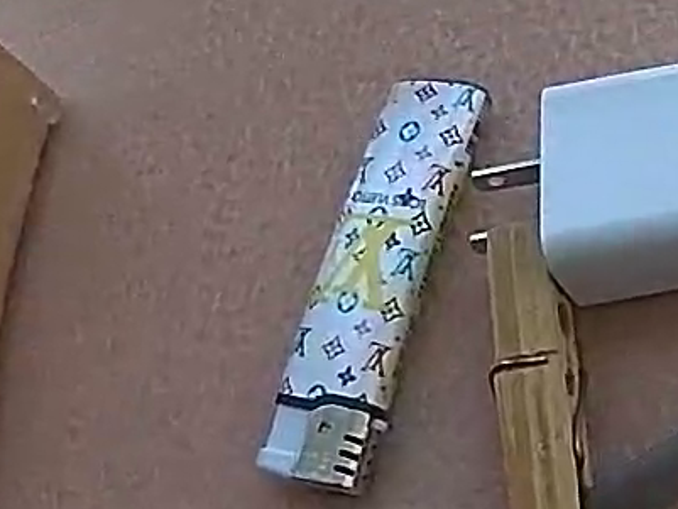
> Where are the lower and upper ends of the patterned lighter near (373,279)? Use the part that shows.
(309,488) and (449,74)
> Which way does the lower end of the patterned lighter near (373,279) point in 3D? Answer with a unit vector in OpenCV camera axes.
x=-0.33, y=0.91, z=-0.25
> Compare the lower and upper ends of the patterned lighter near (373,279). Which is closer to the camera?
lower
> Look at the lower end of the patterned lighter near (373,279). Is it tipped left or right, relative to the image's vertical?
left
